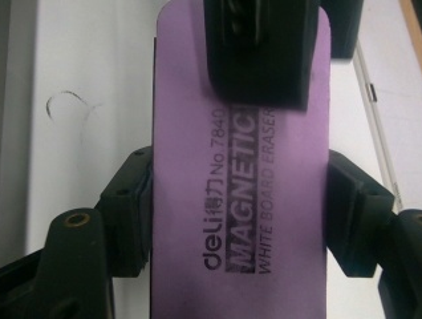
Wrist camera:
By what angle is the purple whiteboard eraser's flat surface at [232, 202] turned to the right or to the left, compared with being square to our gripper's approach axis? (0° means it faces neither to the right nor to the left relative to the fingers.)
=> 0 degrees
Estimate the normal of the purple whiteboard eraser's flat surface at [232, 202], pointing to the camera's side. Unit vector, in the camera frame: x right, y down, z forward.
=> [0.01, 0.05, -1.00]
